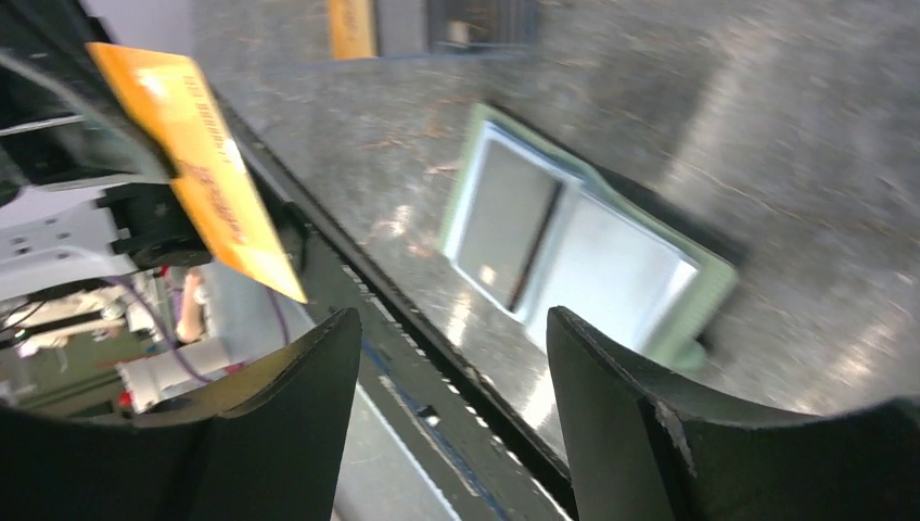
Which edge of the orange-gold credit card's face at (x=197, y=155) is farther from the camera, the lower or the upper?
the lower edge

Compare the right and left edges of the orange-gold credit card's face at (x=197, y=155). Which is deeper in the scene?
the left edge

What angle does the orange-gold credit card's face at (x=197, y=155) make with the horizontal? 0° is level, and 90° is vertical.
21°

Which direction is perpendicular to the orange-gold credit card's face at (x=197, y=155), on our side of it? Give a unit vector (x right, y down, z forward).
[-0.55, 0.56, -0.62]

